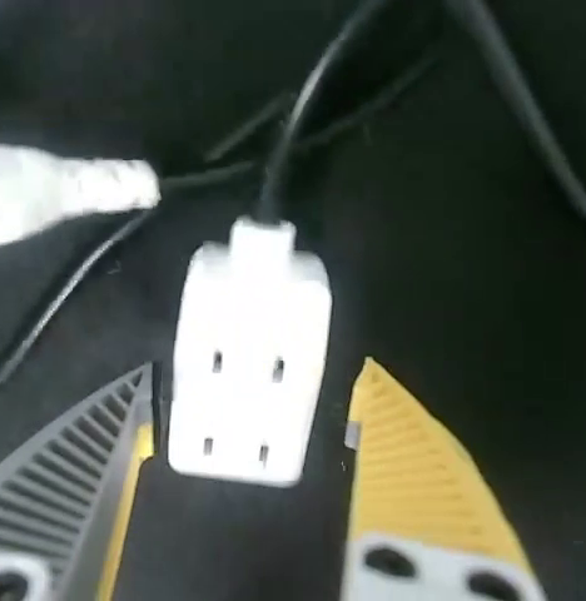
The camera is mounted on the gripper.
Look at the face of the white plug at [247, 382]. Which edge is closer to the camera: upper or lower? the upper edge
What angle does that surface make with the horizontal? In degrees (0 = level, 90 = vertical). 7 degrees
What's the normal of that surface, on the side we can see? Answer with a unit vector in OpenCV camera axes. (0.10, 0.37, -0.92)
